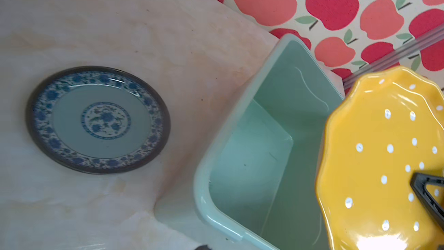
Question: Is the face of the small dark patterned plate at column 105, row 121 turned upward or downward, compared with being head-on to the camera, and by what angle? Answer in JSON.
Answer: {"direction": "up", "degrees": 19}

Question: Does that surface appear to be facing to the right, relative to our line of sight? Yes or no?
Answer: Yes.

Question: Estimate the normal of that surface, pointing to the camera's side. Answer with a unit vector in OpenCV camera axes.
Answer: [0.49, -0.32, -0.81]

